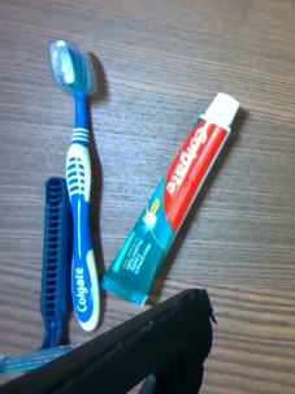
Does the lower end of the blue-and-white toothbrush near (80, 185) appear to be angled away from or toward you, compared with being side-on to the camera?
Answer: Toward.
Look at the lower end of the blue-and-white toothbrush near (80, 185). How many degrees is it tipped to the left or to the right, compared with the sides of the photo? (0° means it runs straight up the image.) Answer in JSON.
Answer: {"direction": "right", "degrees": 2}
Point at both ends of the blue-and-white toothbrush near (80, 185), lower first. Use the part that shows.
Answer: (84, 331) and (77, 41)
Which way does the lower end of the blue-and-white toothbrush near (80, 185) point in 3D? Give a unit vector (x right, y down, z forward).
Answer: [0.07, 0.98, -0.19]
